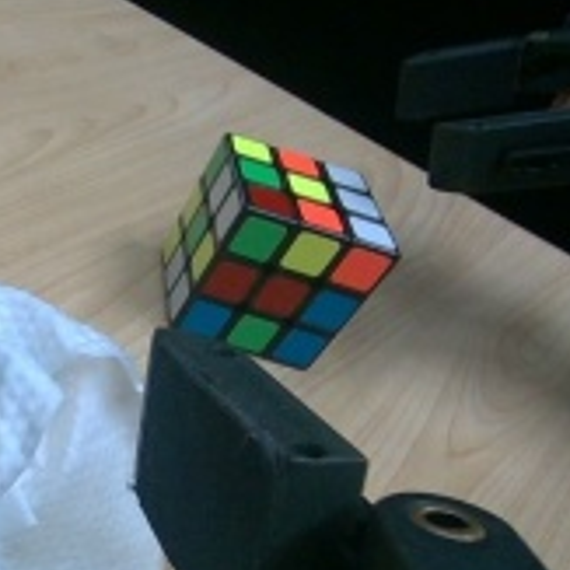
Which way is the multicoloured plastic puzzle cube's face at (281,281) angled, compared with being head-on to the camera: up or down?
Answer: down
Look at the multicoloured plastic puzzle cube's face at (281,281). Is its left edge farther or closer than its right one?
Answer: closer
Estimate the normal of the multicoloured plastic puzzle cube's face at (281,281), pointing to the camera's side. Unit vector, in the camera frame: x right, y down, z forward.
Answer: [0.17, 0.60, -0.78]
